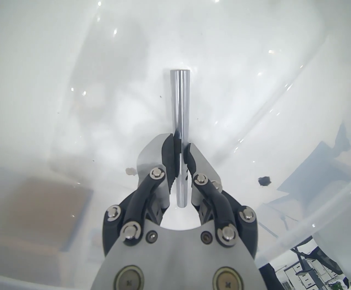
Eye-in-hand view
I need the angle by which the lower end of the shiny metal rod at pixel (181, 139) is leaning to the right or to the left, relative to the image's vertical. 0 degrees
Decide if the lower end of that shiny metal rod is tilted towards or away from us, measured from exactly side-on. away
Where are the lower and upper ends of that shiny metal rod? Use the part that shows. (181, 207) and (181, 69)
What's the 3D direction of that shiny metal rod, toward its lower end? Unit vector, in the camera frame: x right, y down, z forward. x=0.02, y=0.91, z=0.42
